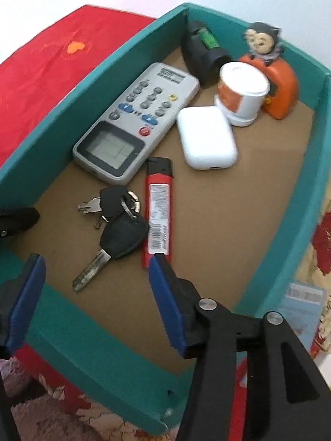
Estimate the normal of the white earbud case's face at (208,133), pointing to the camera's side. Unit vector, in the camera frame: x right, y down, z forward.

x=-0.03, y=-0.22, z=-0.98

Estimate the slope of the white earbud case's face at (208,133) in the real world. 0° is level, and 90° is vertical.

4°

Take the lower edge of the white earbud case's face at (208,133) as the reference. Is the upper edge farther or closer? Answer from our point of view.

Farther

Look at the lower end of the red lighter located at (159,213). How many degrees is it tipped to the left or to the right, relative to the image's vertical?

To the left by 2°

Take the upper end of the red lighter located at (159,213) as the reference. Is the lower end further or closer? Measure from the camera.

Closer

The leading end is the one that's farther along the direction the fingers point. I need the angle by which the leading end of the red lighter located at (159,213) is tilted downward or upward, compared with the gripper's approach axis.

Upward by 56°

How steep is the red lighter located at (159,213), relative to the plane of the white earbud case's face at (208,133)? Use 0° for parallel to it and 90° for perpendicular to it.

2°

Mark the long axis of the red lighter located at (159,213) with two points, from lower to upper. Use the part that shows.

(156,268) and (160,157)

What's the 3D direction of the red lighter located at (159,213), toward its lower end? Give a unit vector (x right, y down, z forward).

x=-0.02, y=0.97, z=-0.25

